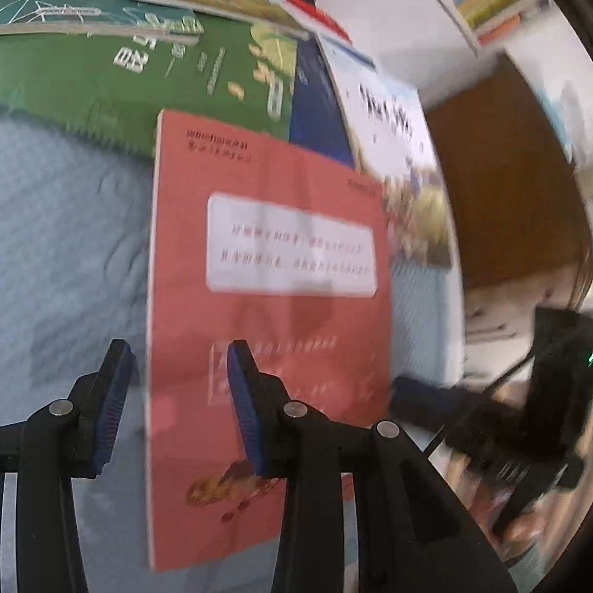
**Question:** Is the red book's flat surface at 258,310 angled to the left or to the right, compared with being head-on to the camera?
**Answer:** right

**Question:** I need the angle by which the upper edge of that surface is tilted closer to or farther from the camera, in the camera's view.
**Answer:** 1 degree farther

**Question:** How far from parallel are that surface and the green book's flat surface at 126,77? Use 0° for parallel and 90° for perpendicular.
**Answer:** 0 degrees

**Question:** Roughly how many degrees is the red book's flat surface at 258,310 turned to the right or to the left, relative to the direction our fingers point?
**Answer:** 21 degrees right

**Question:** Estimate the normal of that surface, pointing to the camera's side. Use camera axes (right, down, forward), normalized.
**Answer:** (0.66, -0.06, -0.75)

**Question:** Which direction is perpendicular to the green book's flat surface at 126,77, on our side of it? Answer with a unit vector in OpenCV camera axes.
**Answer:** (0.66, -0.06, -0.75)

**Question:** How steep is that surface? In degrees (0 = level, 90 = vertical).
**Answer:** 3 degrees

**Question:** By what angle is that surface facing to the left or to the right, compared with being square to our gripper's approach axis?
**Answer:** 21 degrees right

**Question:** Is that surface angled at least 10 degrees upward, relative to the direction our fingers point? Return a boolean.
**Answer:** true

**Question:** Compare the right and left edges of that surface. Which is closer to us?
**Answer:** left

